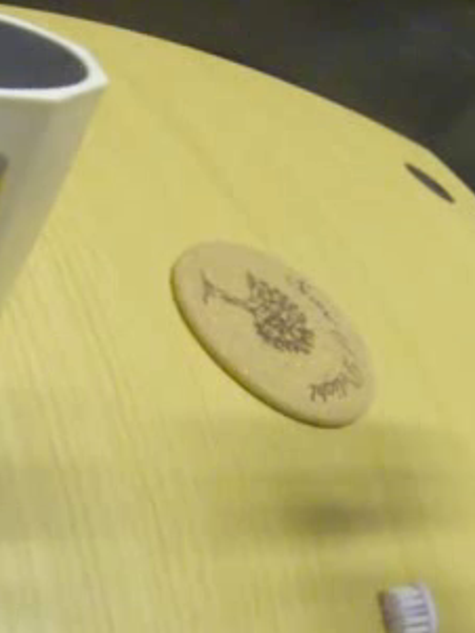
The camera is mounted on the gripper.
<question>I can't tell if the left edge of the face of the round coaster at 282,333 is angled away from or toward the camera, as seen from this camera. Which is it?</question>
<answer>toward the camera</answer>
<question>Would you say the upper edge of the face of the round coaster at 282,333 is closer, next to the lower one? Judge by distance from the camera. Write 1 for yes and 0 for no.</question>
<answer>0</answer>
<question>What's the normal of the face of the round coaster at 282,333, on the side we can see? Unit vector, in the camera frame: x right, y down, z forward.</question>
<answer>(0.52, -0.61, -0.59)</answer>
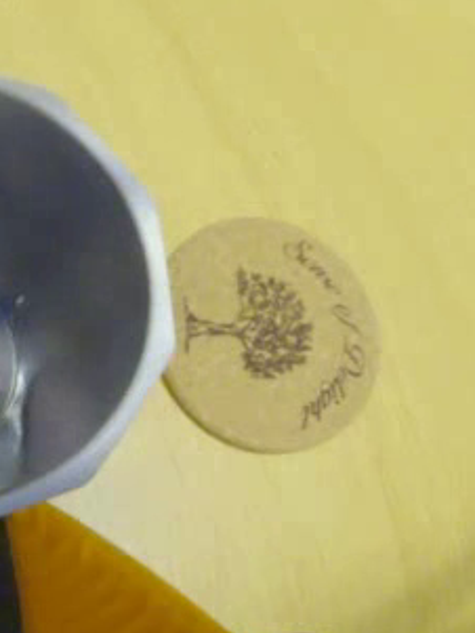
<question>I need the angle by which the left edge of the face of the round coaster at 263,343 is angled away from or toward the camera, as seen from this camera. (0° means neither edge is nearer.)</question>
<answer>31° toward the camera</answer>
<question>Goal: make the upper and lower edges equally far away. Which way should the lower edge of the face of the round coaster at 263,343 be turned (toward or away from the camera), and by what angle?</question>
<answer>turn it 17° away from the camera</answer>
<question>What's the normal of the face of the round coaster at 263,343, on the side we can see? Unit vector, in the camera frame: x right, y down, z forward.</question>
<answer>(0.46, -0.29, -0.84)</answer>
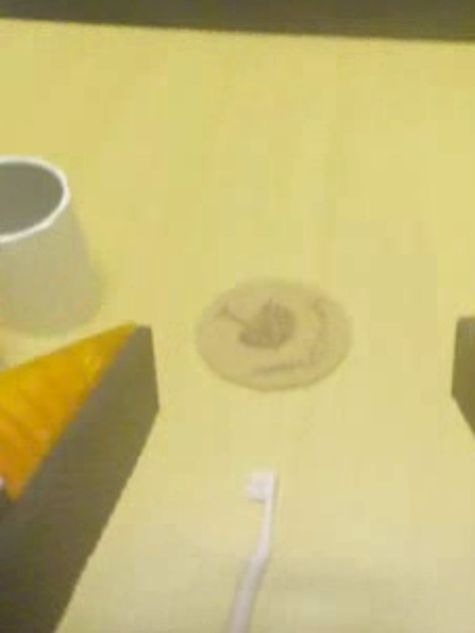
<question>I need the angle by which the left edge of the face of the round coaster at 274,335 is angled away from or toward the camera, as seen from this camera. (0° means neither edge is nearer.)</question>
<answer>1° away from the camera</answer>
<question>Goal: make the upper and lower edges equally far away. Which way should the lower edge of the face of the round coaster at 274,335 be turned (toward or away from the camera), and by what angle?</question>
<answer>turn it 31° away from the camera</answer>
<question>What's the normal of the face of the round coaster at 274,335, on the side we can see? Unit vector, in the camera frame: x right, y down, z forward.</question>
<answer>(-0.04, -0.55, -0.83)</answer>
